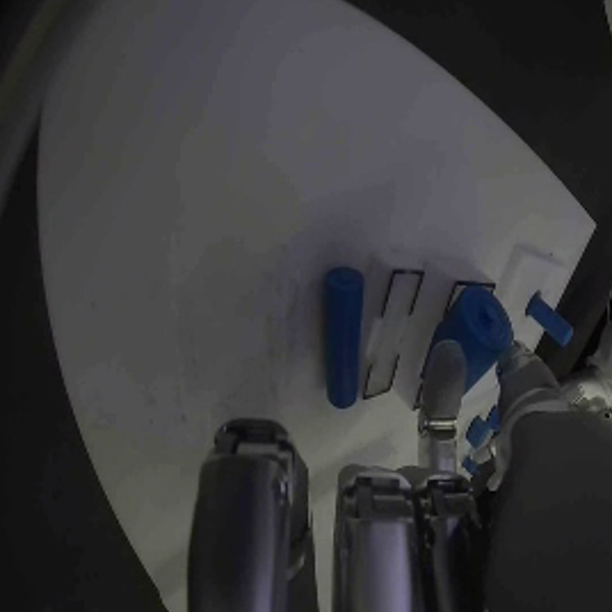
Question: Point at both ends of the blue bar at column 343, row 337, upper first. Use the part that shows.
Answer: column 343, row 266 and column 345, row 407

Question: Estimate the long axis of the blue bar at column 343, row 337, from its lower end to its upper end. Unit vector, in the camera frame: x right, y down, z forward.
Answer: x=-0.08, y=-0.87, z=-0.49

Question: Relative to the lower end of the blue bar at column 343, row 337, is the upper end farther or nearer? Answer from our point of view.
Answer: nearer

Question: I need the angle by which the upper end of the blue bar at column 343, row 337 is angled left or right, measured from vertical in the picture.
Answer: 1 degree left

